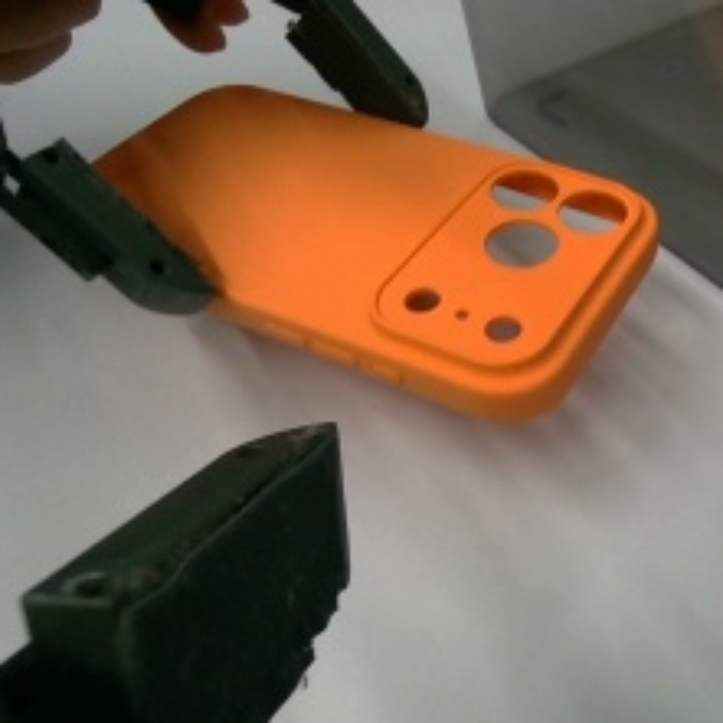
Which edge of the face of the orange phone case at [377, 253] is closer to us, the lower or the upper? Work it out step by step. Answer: Normal (right, down, forward): x=-0.29, y=-0.63, z=-0.72
Result: Lower.
